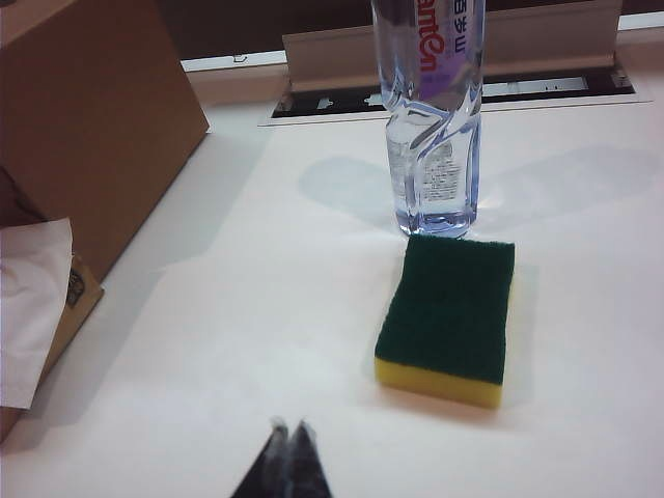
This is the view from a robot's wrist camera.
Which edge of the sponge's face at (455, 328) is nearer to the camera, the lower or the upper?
Lower.
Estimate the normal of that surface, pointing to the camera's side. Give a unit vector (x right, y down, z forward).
(-0.16, -0.69, -0.71)
